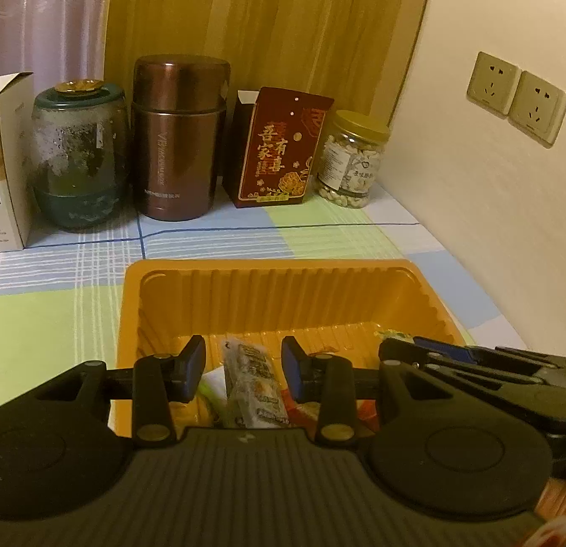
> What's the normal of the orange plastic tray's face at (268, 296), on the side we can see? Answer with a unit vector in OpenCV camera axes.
x=0.31, y=0.49, z=-0.81
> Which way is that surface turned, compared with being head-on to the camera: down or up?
Down.
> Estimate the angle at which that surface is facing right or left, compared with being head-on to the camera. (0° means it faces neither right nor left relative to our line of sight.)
Right by 19 degrees.
